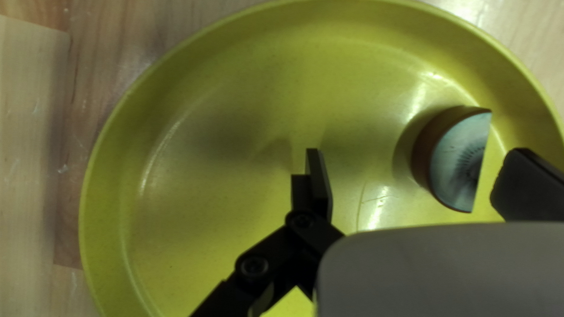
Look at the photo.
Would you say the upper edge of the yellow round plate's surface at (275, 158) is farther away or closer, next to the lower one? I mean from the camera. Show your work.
Normal (right, down, forward): [0.01, 0.29, -0.96]
Result: Closer.
